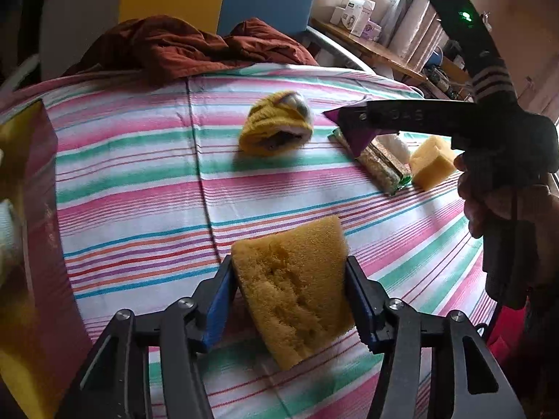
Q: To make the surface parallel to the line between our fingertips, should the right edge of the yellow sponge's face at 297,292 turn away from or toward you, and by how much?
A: turn it 9° toward me
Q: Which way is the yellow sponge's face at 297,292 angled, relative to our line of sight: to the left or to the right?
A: right
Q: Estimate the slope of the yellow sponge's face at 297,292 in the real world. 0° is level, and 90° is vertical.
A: 22°
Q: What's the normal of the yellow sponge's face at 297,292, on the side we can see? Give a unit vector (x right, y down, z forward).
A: x=0.13, y=-0.23, z=-0.96
